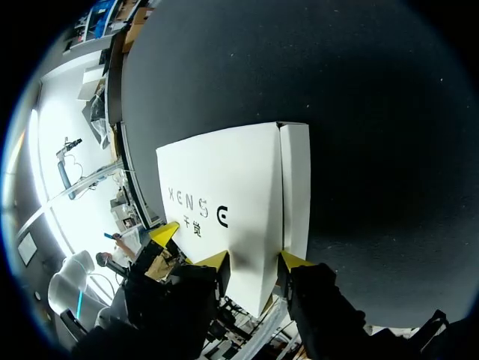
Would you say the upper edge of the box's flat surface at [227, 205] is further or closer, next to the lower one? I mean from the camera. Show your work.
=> Normal (right, down, forward): [-0.69, 0.10, -0.72]
Result: Closer.
